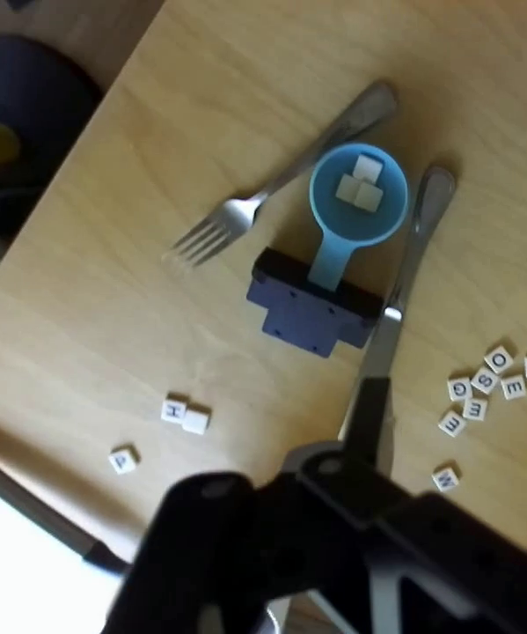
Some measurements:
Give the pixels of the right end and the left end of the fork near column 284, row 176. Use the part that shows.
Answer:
column 392, row 89 and column 175, row 264
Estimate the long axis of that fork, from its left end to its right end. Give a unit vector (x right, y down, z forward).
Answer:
[0.72, -0.57, -0.39]
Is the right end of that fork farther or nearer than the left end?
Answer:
nearer
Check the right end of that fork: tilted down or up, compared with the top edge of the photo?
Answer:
up
